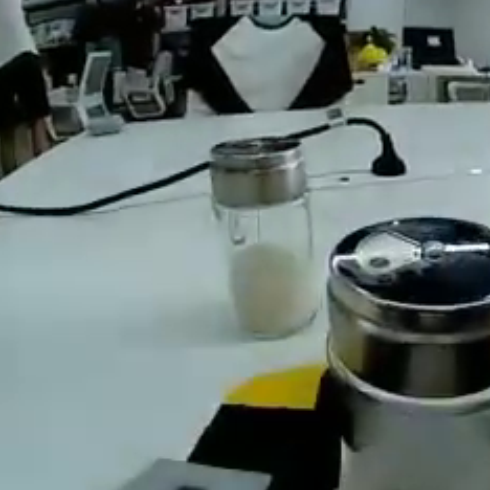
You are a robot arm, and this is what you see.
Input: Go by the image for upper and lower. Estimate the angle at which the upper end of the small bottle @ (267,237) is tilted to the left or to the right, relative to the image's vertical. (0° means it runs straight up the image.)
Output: Left by 9°.
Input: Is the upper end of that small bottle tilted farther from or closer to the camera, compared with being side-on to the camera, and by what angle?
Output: Closer by 23°.
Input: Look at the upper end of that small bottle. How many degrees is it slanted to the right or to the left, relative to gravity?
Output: Left by 1°.
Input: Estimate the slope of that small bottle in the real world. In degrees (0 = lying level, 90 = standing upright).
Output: 88°.
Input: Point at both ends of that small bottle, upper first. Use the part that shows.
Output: (255,138) and (286,335)
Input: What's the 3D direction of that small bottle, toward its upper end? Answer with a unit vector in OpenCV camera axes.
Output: x=-0.16, y=-0.91, z=-0.38
